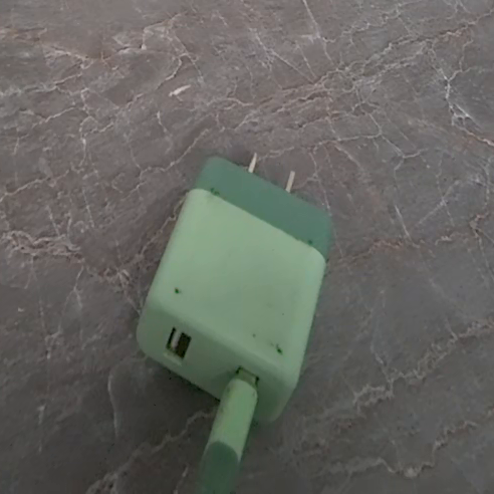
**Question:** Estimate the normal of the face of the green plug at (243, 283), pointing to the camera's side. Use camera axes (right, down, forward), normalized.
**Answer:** [0.19, -0.41, -0.89]

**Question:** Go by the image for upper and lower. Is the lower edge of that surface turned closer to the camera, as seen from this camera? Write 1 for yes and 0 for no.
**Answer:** 1

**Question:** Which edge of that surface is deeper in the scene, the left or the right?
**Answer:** the right edge

